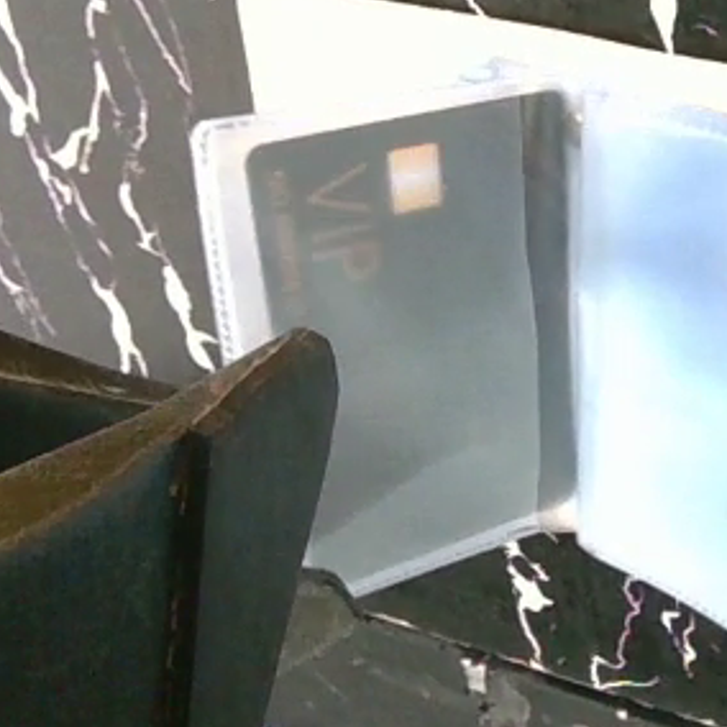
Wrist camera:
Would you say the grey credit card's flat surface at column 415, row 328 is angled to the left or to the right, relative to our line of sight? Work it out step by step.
Normal (right, down, forward): (0.43, 0.41, -0.81)
Result: to the right
